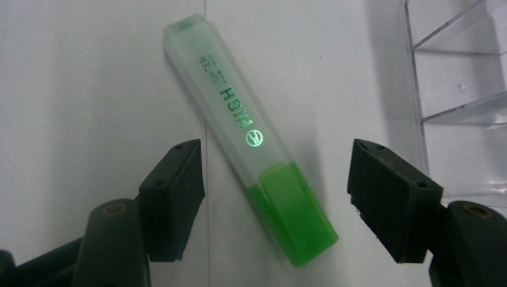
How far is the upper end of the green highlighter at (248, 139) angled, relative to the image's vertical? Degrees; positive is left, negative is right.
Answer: 30
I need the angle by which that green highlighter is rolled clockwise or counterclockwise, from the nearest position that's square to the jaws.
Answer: 32° counterclockwise
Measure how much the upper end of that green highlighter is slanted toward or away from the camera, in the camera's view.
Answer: 6° away
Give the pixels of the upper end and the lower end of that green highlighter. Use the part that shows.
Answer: (180, 19) and (315, 257)
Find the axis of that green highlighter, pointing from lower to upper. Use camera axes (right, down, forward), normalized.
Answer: [-0.49, -0.87, 0.06]
